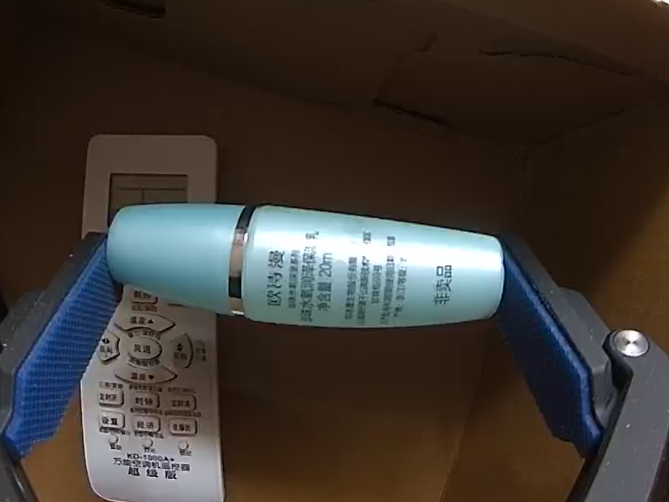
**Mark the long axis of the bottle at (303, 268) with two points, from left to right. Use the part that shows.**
(106, 240) and (502, 279)

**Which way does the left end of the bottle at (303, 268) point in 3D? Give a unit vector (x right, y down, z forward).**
(-0.99, -0.09, -0.07)

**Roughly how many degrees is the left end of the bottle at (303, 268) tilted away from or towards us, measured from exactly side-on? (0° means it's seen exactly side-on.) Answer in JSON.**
{"direction": "towards", "degrees": 1}

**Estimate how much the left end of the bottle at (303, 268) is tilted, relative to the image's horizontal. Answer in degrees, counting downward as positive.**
-6

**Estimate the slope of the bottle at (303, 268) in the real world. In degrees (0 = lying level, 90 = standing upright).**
3 degrees

